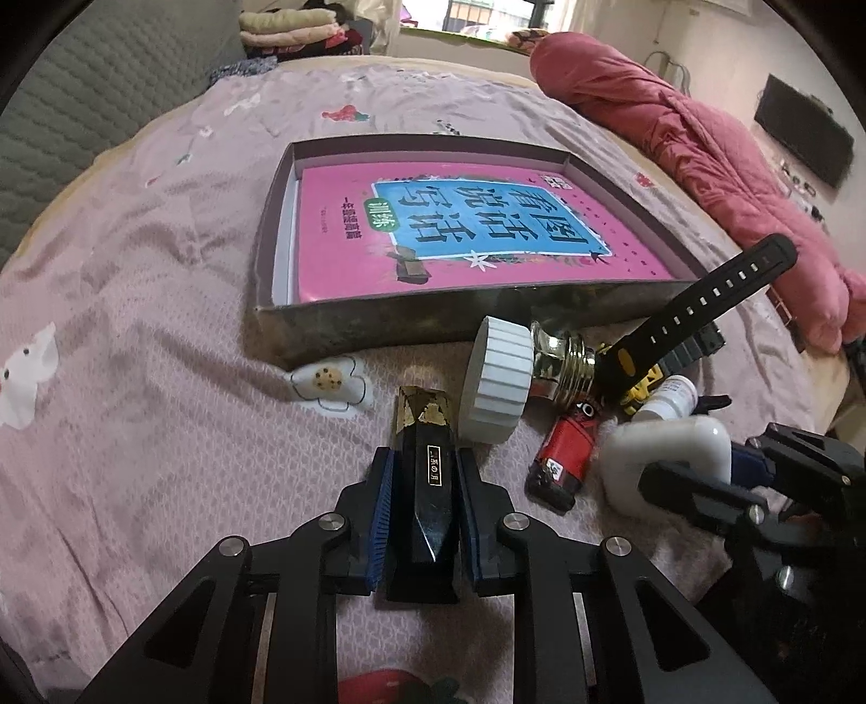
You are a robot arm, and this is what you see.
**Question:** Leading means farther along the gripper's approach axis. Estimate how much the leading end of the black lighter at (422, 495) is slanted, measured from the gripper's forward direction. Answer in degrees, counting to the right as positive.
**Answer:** 0

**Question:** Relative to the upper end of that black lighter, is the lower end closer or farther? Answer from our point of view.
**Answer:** closer

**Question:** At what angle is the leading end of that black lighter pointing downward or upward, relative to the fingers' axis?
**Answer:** 33° upward

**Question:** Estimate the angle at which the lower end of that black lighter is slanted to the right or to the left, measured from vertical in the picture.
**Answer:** 0°

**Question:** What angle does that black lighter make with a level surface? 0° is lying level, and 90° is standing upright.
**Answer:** 10°

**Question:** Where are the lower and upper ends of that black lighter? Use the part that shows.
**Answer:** (421, 603) and (423, 386)

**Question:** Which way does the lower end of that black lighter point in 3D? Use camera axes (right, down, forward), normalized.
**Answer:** x=0.01, y=0.70, z=-0.71

